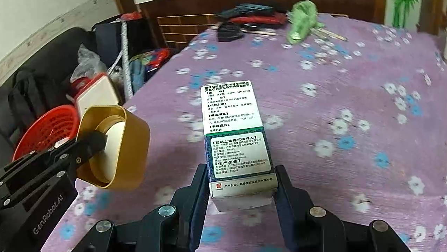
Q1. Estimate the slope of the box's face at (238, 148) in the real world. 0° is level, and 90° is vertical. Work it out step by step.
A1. Normal (right, down, forward): (-0.08, -0.56, -0.83)
Up: (-0.19, -0.70, -0.69)
Result: 13°.

